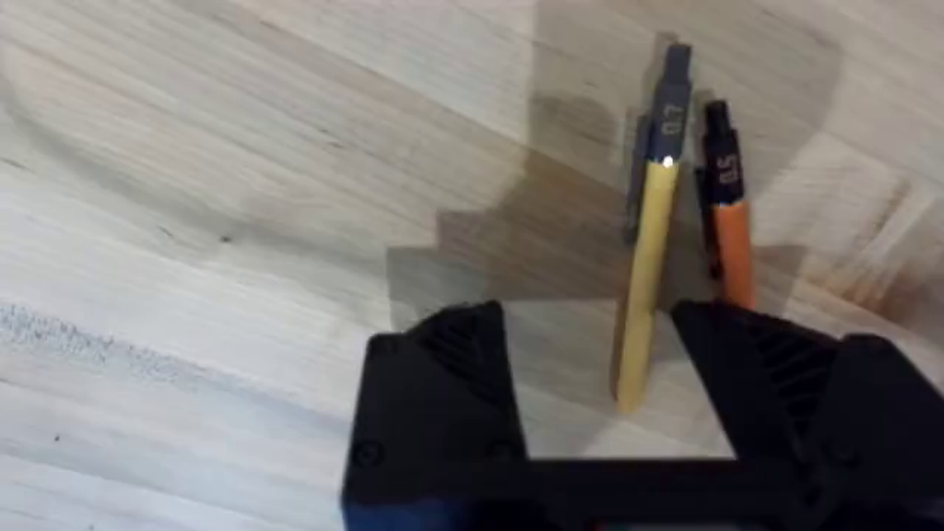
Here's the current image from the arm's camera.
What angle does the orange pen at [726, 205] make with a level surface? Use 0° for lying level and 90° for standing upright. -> 5 degrees
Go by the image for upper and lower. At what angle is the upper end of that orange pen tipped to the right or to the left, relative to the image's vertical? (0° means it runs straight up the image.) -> left by 7 degrees
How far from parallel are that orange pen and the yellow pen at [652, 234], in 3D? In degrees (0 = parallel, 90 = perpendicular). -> 16 degrees
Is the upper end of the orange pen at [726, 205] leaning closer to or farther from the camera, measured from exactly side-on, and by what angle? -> closer by 26 degrees
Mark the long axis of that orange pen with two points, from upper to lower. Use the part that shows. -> [714, 101] and [738, 308]
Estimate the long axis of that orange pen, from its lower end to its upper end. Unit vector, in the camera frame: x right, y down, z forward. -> (-0.31, -0.85, -0.43)
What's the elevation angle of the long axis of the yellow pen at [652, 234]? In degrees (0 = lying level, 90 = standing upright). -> 0 degrees
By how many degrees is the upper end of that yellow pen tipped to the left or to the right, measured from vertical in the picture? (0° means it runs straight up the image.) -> right by 9 degrees
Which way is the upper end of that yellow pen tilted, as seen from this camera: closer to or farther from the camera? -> closer
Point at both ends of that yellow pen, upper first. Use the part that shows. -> [681, 44] and [625, 411]
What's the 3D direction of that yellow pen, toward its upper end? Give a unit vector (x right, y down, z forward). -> (-0.04, -0.86, -0.52)
